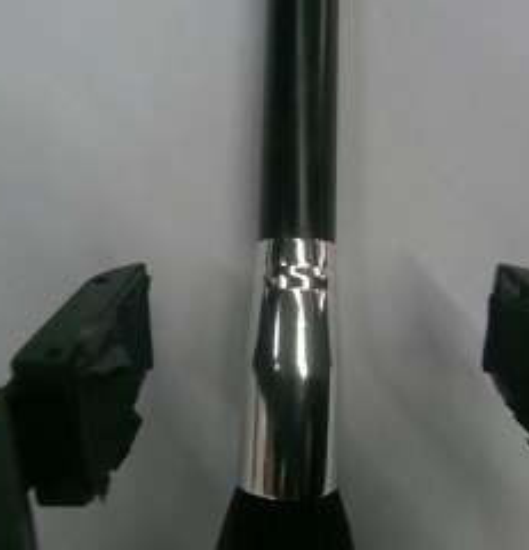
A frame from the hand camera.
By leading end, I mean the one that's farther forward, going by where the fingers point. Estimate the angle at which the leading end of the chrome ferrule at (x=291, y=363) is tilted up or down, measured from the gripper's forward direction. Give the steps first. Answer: Ends: upper (x=298, y=238); lower (x=283, y=499)
Axis, lower to upper (right, down, forward): (0.07, -0.99, 0.12)
Fingers: (0.01, -0.31, 0.95)
Result: up by 65 degrees
